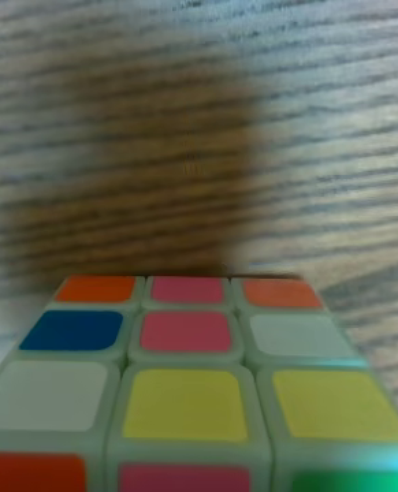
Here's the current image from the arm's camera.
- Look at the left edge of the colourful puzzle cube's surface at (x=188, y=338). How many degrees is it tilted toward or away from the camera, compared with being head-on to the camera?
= Toward by 3 degrees
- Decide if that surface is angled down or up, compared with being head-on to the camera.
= Up
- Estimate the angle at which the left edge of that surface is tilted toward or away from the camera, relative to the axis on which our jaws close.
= Toward by 1 degree
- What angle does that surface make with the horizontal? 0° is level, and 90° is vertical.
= 89 degrees
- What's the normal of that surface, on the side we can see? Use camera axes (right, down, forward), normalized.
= [0.03, -0.94, -0.33]
